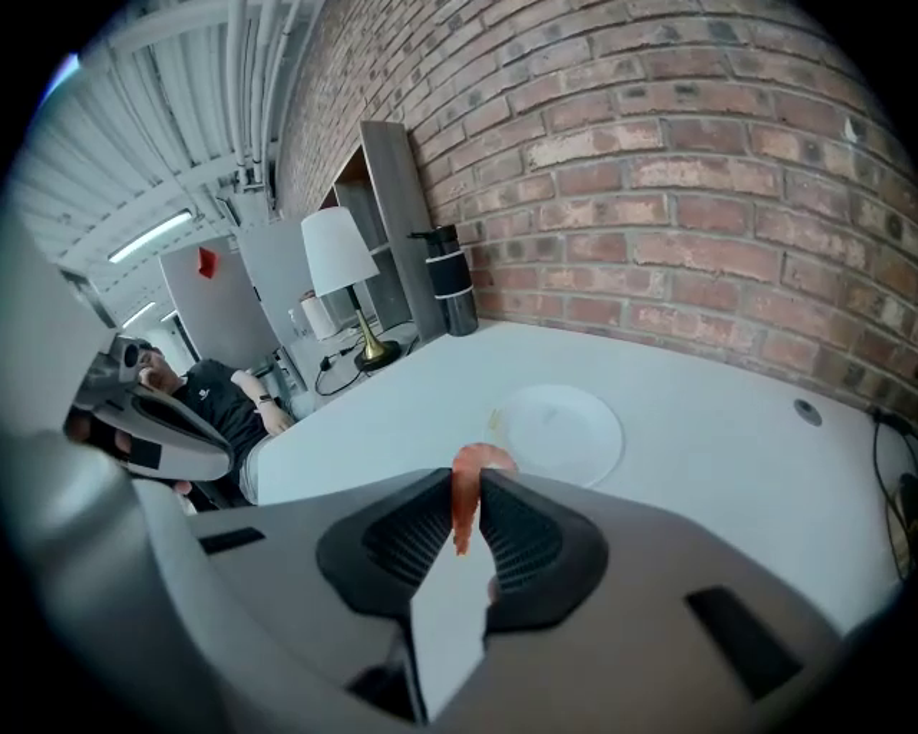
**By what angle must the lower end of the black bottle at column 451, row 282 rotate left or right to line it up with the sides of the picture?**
turn it 14° left

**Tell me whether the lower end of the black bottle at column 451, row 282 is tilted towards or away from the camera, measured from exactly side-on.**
away

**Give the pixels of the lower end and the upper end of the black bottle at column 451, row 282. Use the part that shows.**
column 464, row 334 and column 437, row 226

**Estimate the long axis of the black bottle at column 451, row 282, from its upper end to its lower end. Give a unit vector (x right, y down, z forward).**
[0.24, 0.84, 0.50]

